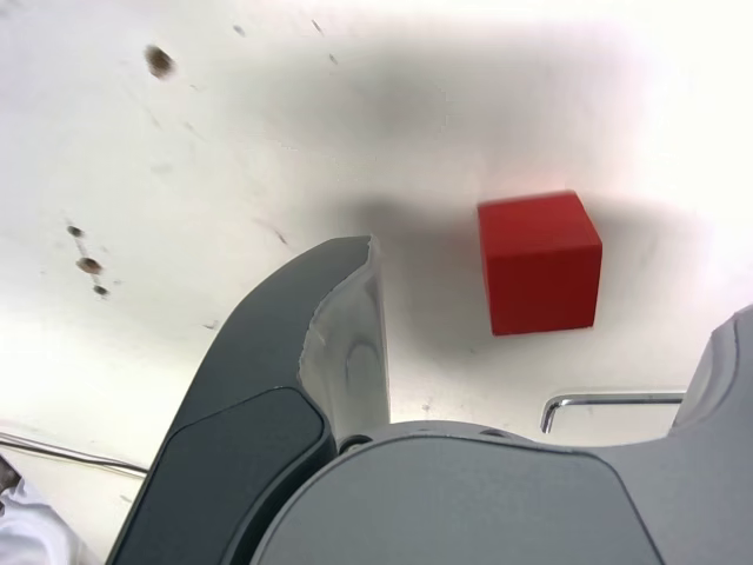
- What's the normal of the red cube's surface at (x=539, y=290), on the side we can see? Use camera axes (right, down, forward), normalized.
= (-0.08, 0.62, -0.78)
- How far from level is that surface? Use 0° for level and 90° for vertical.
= 0 degrees
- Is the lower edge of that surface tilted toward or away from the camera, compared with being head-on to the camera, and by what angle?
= away by 40 degrees
